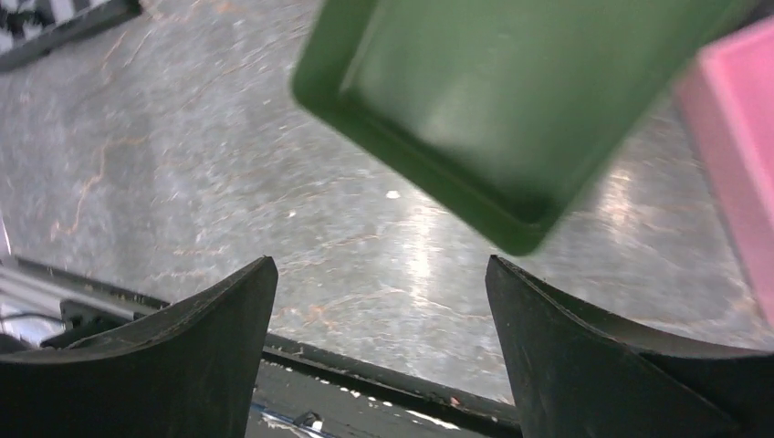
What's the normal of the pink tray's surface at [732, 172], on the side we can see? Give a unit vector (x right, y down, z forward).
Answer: x=-0.79, y=0.33, z=0.52
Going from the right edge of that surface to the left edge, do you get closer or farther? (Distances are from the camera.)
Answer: farther
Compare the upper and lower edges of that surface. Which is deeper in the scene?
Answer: lower
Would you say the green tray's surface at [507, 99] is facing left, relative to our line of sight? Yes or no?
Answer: yes
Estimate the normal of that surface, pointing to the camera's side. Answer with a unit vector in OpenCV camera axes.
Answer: x=-0.42, y=0.20, z=-0.88
